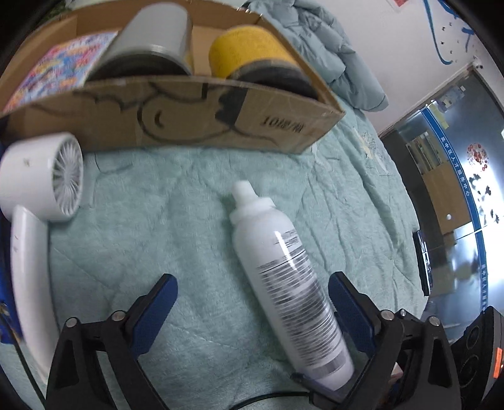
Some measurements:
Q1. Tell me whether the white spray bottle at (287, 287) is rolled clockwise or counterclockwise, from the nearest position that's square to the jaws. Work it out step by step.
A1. Ends: upper (237, 181); lower (334, 390)
Axis, lower to upper (right, down, forward): (-0.41, -0.86, 0.31)
Fingers: (-0.01, -0.19, 0.98)
Result: counterclockwise

